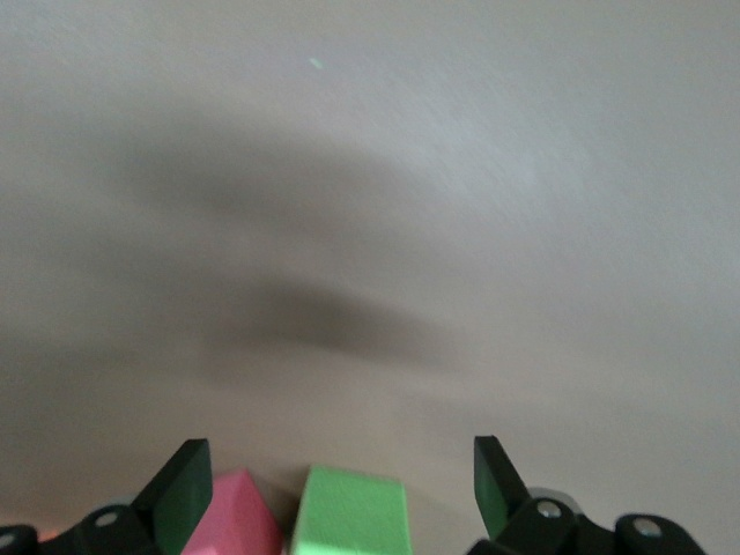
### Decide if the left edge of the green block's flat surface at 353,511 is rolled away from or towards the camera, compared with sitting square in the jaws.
Towards.

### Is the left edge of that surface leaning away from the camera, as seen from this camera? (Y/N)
N

